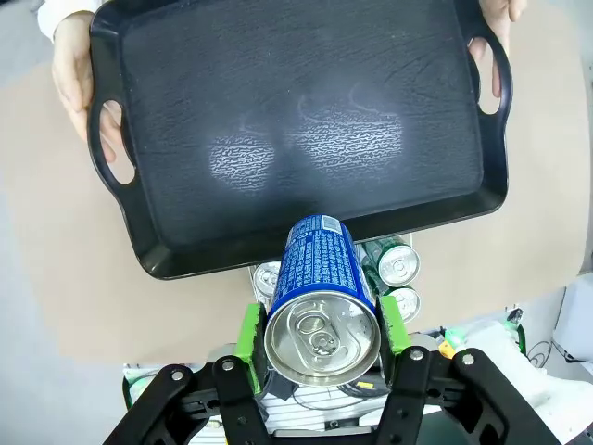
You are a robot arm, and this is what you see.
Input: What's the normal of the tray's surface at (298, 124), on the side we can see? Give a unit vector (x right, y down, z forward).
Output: (0.02, 0.31, -0.95)
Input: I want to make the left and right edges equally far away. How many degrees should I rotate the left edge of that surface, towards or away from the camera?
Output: Turn it away from the camera by 1 degree
